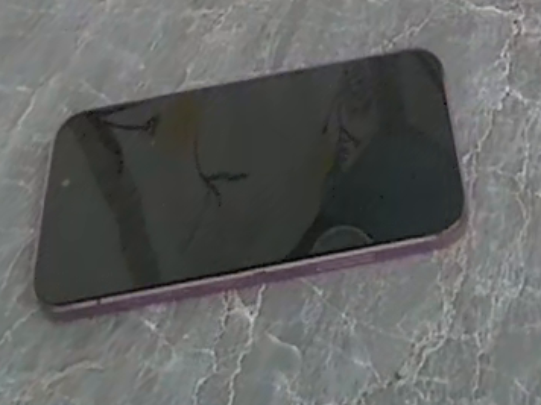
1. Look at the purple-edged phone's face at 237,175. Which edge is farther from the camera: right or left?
The left edge.
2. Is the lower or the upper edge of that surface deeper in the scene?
The upper edge.
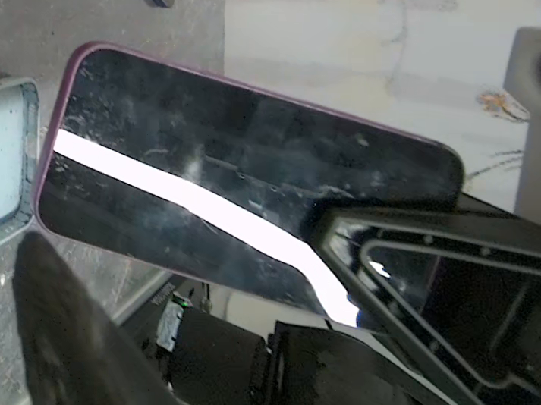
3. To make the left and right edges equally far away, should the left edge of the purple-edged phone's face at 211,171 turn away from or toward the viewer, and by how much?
Turn it away from the viewer by 34 degrees.
